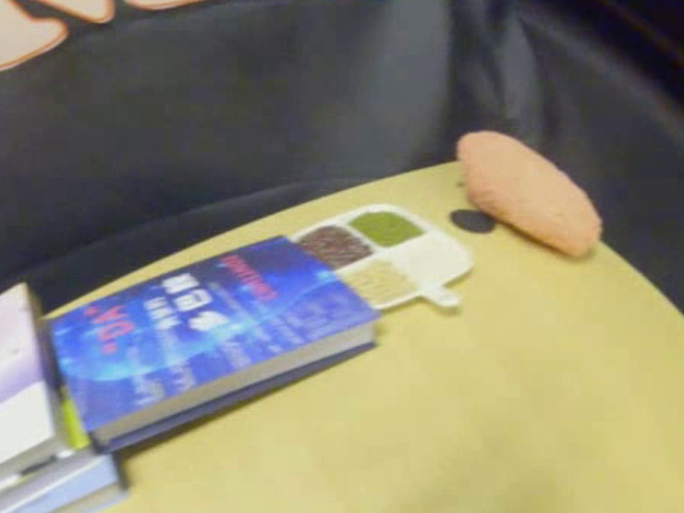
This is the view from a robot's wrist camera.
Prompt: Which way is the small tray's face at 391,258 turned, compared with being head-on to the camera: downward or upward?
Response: upward

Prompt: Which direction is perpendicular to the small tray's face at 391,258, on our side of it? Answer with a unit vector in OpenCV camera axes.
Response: [-0.09, -0.81, -0.58]

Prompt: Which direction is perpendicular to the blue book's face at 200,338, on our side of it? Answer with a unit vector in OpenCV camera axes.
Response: [-0.02, -0.85, -0.53]

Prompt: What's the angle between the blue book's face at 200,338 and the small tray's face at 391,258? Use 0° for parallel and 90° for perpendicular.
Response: 6 degrees

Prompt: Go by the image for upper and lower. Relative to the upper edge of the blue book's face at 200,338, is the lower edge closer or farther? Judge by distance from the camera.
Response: closer

